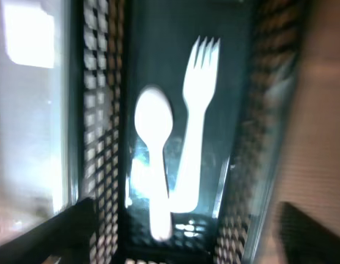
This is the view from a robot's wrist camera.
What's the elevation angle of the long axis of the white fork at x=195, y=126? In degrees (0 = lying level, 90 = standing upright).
0°.
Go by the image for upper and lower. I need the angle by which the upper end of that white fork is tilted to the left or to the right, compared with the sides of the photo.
7° to the right.
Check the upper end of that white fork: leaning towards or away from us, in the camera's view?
Towards us.
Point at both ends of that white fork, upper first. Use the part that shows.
x=205, y=38 and x=184, y=213
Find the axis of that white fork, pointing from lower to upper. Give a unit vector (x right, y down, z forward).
[0.08, -0.96, -0.28]
